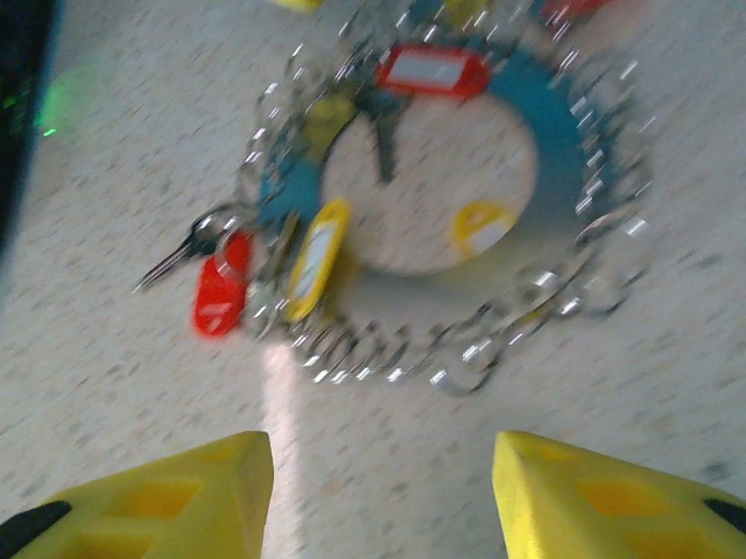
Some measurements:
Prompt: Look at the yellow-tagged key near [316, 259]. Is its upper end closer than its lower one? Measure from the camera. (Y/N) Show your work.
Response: Ends: upper [338, 197]; lower [294, 321]
Axis, lower to upper (right, down, forward): x=0.30, y=-0.93, z=0.23
Result: N

